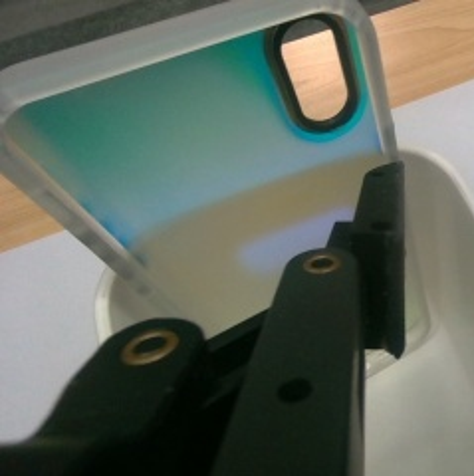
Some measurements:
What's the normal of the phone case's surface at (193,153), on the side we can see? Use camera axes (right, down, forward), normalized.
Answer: [0.21, 0.67, -0.71]
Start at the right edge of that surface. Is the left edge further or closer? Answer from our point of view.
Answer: closer
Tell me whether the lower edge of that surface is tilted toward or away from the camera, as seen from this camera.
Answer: away
